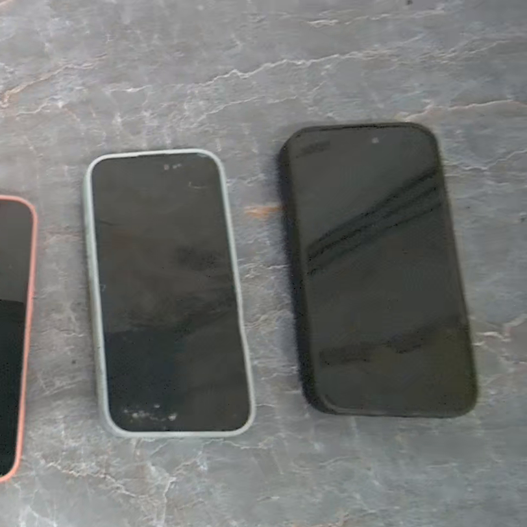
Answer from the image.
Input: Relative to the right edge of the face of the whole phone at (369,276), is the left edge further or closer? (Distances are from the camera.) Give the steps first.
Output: Normal (right, down, forward): x=0.51, y=-0.36, z=-0.78
Result: closer
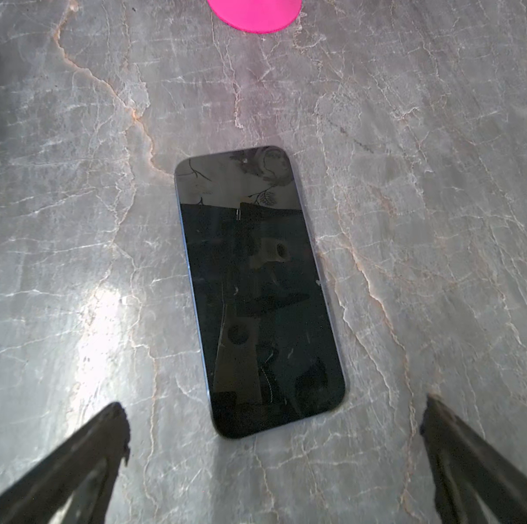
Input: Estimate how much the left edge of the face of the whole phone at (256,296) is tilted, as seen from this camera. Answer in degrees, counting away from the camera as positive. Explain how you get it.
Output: Normal (right, down, forward): x=0.10, y=-0.26, z=-0.96
Result: -4
